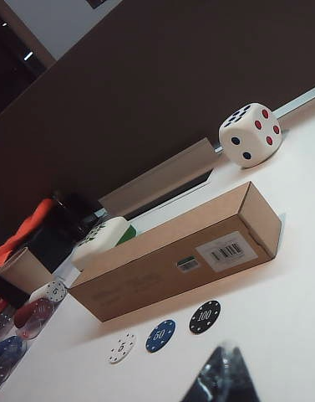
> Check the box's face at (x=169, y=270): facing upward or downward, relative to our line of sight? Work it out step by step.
Normal (right, down, forward): (-0.41, 0.54, -0.74)
Result: down
